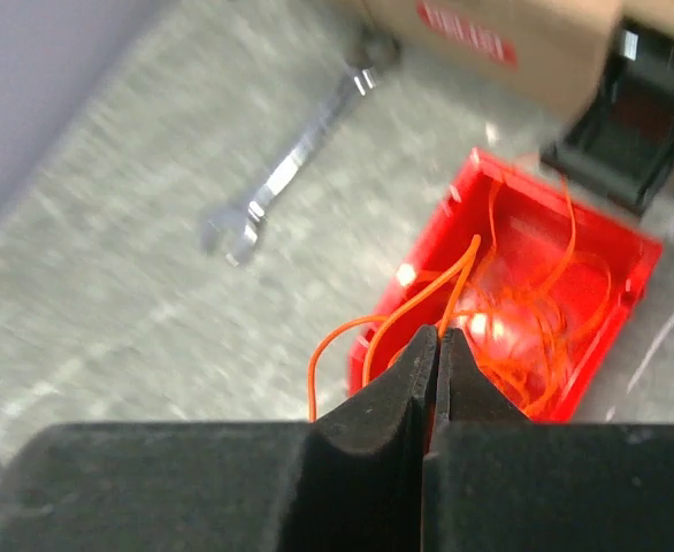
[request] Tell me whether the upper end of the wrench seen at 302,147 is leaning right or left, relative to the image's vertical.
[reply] Right
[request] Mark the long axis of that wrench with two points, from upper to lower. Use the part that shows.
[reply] 389,38 and 215,257
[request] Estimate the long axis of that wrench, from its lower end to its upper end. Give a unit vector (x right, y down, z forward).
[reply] [0.60, -0.79, -0.10]
